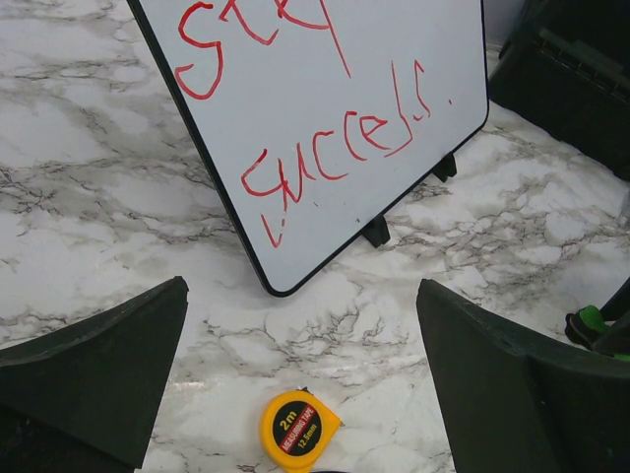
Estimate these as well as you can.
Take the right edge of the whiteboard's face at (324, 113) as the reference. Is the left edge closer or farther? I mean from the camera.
Closer.
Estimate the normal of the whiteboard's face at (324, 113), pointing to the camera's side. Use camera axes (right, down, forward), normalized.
x=0.67, y=0.20, z=-0.71
